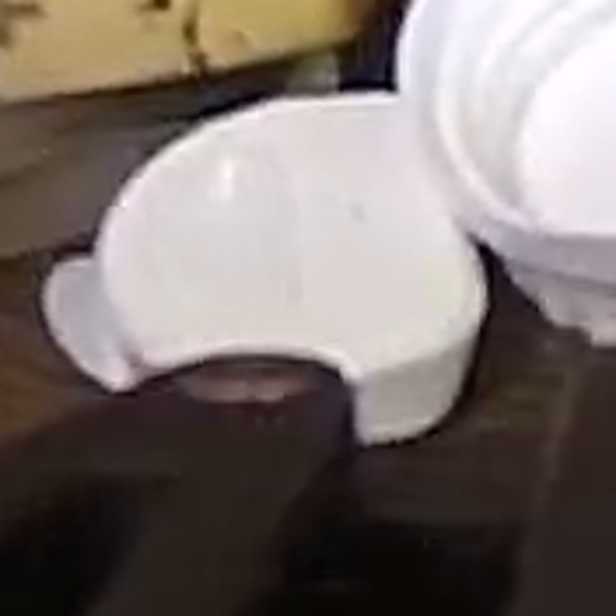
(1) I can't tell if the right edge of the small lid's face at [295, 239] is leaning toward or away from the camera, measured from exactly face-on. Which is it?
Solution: toward the camera
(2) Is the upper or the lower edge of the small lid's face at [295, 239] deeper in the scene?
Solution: the upper edge
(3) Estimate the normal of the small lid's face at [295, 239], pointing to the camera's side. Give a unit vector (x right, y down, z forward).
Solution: [-0.48, -0.63, -0.61]
